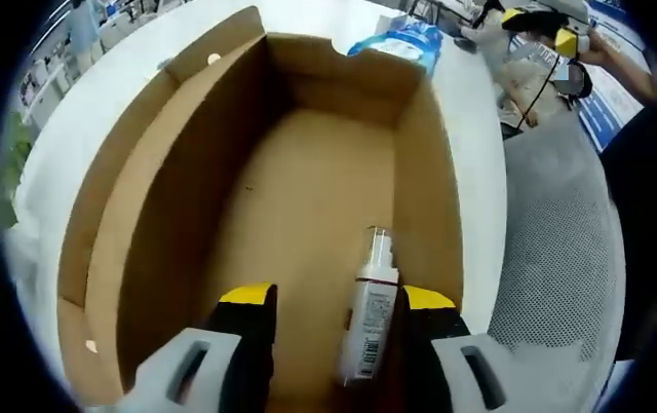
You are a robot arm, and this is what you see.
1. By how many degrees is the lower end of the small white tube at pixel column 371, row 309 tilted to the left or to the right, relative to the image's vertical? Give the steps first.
Ends: lower column 352, row 387; upper column 385, row 228
Result: to the left by 12°
